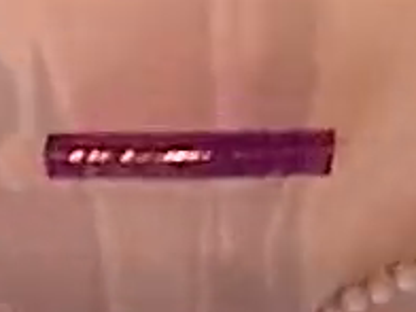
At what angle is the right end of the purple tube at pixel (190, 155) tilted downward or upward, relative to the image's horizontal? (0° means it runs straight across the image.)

0 degrees

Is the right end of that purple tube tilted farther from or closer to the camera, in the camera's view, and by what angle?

4 degrees closer

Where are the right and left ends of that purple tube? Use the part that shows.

(334, 152) and (45, 153)

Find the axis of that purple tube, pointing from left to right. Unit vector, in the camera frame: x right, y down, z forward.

x=1.00, y=-0.01, z=-0.05

